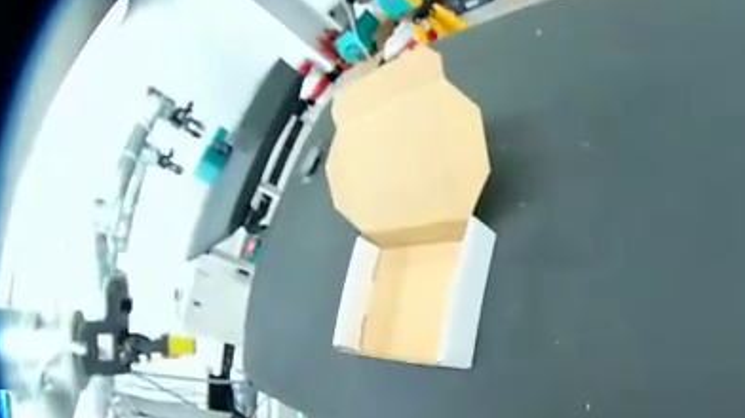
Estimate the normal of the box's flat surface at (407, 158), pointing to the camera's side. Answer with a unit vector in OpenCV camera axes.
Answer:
(-0.74, 0.29, -0.61)
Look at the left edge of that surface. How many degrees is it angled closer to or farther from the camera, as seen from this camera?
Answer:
45 deg farther from the camera.
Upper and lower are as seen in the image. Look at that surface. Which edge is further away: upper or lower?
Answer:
The lower edge.
